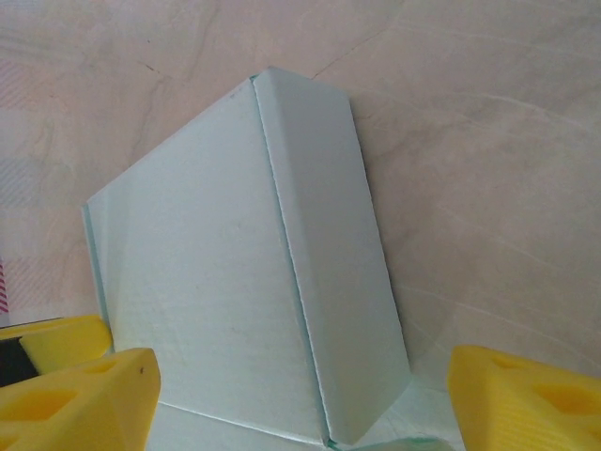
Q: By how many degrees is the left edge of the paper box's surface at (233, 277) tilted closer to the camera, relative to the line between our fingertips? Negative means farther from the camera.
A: -41
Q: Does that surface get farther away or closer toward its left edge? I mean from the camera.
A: farther away
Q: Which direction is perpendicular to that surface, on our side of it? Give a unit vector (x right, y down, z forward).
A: (-0.66, 0.10, -0.75)
